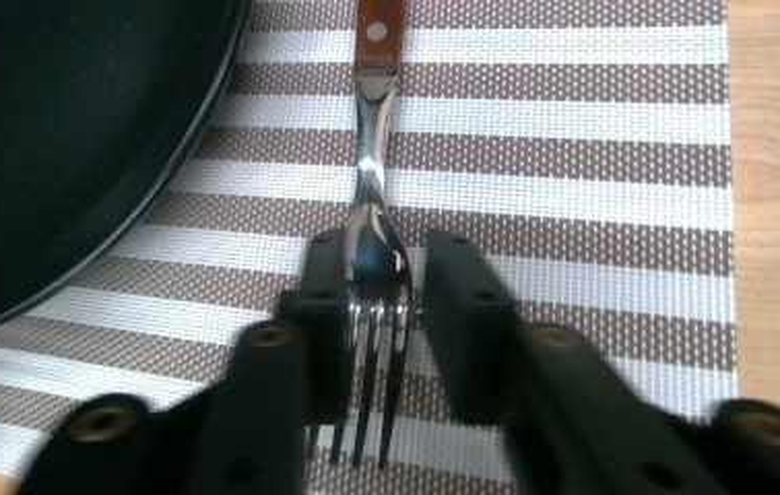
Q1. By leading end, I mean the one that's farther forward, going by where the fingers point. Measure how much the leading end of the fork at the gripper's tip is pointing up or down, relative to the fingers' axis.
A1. 60° up

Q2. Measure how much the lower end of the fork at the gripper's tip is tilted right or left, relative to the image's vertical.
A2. 2° right

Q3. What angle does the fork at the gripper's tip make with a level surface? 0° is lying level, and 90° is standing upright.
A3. 1°

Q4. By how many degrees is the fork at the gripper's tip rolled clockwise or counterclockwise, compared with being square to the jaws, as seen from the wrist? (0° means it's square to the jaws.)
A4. 2° counterclockwise

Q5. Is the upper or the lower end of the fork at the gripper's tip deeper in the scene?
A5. the upper end

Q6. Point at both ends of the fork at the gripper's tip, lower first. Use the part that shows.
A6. (385, 469) and (366, 0)

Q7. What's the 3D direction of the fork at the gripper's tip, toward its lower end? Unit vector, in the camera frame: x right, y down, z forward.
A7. (0.05, 0.98, -0.20)

